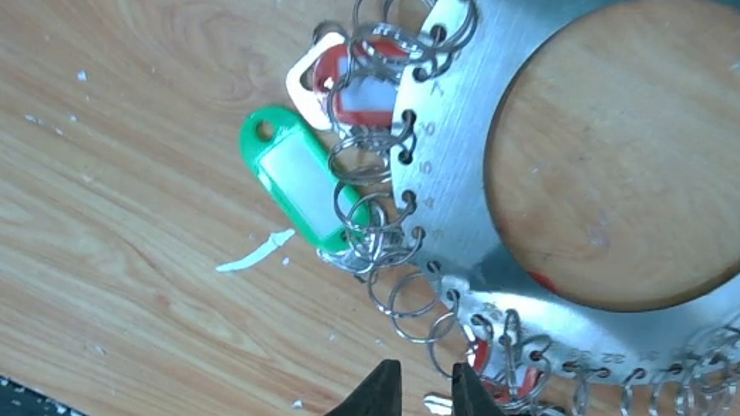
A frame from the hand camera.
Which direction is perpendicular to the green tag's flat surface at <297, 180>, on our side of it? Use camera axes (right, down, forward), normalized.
[-0.21, 0.21, -0.95]

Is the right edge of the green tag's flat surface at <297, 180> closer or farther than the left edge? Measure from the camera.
Closer.

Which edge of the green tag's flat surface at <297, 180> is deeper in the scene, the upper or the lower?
Lower.

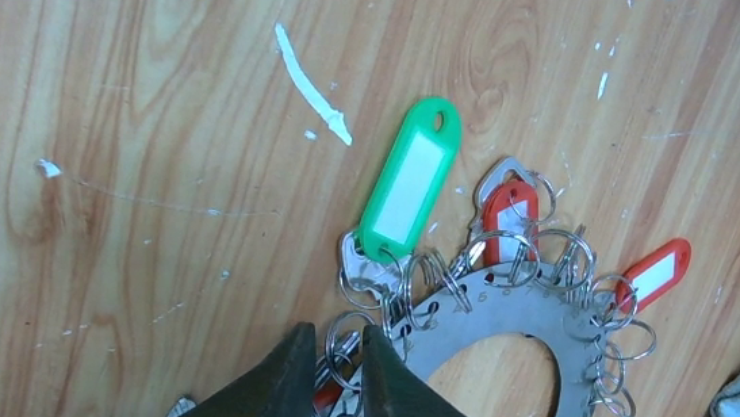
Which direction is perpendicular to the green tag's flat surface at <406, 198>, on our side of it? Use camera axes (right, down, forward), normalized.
[0.49, 0.25, -0.83]

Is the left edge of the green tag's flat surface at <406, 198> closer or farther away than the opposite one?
Closer.

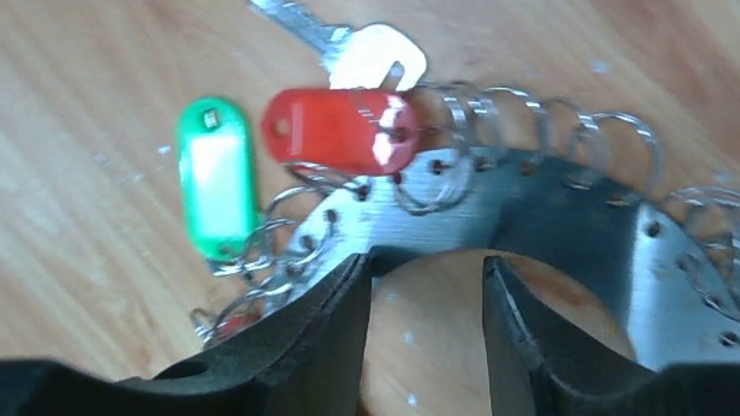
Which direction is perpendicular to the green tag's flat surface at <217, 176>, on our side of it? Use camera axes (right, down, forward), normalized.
[-0.34, 0.25, -0.91]

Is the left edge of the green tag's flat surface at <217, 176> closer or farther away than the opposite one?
Farther away.

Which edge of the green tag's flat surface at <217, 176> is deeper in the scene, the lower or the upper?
Lower.

